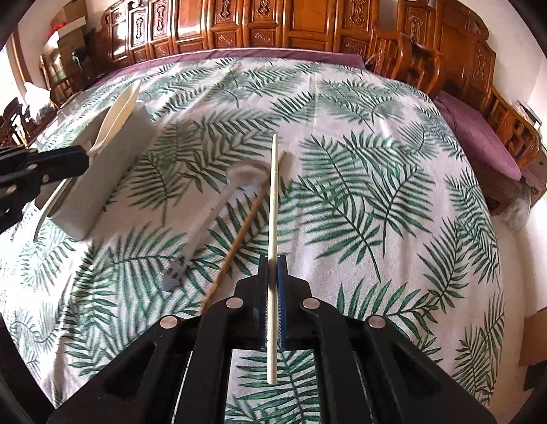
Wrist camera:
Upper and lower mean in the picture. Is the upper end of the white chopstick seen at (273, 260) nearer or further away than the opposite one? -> Further away.
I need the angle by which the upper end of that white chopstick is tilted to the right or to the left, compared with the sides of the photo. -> 1° right.
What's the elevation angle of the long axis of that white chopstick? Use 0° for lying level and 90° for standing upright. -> 0°.
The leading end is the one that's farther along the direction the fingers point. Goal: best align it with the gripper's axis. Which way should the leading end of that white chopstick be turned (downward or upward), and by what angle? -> Turn it 43° down.
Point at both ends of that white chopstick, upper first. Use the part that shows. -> (274, 134) and (271, 384)
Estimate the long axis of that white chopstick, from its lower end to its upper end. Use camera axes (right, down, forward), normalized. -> (0.01, -0.85, 0.52)
